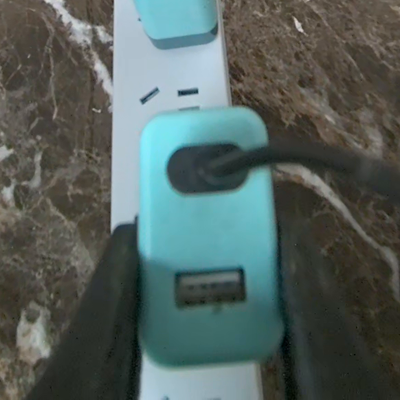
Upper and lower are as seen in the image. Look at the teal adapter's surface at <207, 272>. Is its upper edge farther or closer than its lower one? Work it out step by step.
Normal (right, down, forward): (-0.03, 0.11, -0.99)
Result: closer

